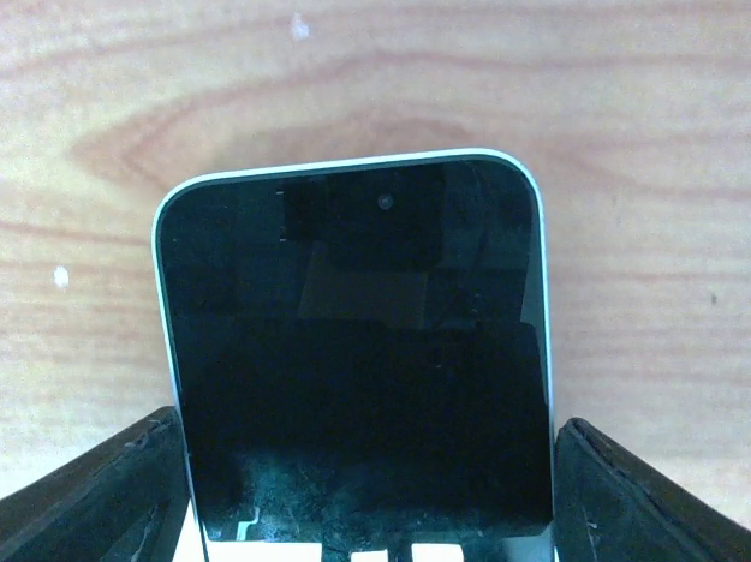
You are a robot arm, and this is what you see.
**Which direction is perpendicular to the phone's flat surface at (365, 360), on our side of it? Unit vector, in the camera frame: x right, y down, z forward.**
[0.01, 0.12, -0.99]

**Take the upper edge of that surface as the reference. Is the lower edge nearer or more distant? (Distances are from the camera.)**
more distant

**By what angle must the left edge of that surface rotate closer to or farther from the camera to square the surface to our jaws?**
turn it farther from the camera by 1 deg

